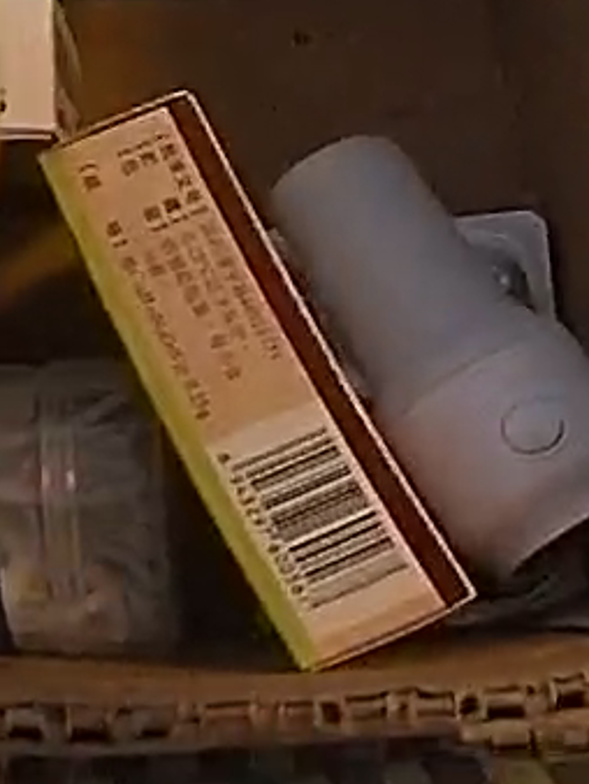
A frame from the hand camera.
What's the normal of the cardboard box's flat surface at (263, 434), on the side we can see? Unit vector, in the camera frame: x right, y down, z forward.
[0.02, -0.09, -1.00]
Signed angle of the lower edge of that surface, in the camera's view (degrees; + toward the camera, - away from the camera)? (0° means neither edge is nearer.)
4
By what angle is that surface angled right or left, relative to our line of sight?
0°
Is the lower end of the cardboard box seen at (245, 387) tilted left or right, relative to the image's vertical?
right
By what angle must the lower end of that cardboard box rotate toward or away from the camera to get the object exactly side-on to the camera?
turn it away from the camera by 6°
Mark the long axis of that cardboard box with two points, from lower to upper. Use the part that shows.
(390, 643) and (114, 119)
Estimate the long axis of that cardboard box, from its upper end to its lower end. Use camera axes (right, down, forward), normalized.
[0.43, 0.90, -0.08]
